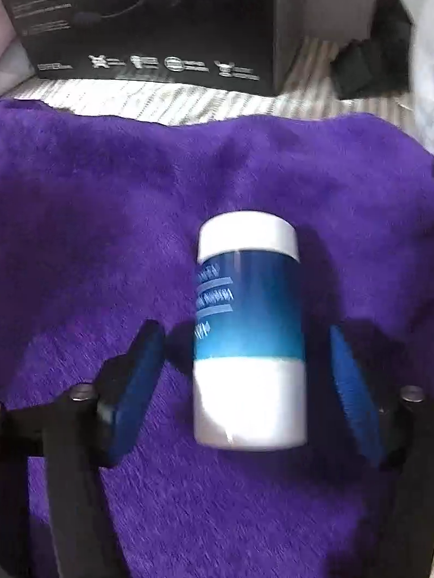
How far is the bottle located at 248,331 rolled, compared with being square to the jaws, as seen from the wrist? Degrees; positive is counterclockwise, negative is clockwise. -2
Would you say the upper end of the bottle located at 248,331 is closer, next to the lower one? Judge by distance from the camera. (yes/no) no
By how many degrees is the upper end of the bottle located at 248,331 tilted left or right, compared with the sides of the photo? right by 1°
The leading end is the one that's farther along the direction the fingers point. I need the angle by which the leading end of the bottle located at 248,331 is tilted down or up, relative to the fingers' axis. up by 49°
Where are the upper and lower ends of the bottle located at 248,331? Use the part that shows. 250,211 and 245,450
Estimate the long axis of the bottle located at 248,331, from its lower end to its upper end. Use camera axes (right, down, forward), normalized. [0.06, -0.95, 0.30]
